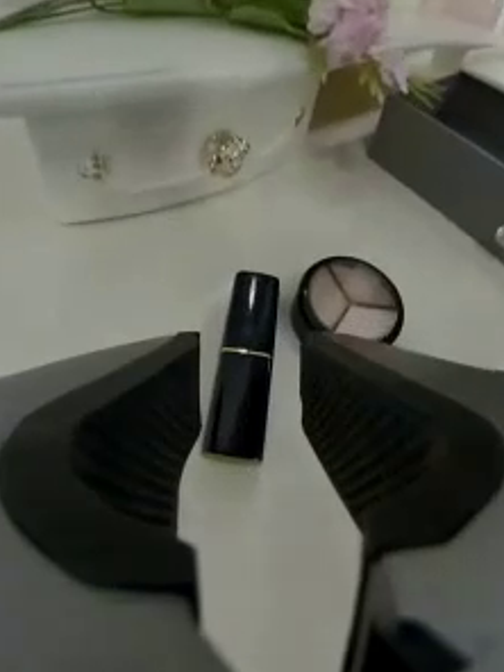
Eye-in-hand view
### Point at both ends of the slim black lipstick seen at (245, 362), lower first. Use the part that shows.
(232, 458) and (257, 273)

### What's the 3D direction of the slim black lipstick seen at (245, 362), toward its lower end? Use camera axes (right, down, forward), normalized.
(-0.13, 0.97, -0.22)

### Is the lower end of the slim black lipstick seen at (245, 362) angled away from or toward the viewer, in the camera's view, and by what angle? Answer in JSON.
{"direction": "toward", "degrees": 9}

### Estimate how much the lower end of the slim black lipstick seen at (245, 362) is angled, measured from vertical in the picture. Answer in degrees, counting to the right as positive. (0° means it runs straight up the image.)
-8

